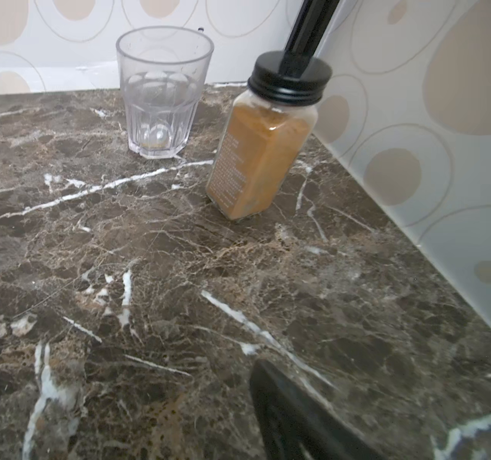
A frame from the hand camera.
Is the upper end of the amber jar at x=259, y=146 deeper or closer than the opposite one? Closer
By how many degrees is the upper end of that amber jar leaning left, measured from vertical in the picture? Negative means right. -23
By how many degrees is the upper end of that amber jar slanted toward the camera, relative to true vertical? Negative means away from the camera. -3
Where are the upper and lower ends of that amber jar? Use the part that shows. x=299, y=54 and x=228, y=218
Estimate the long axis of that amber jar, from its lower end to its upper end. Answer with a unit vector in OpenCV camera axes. x=0.34, y=-0.66, z=-0.67
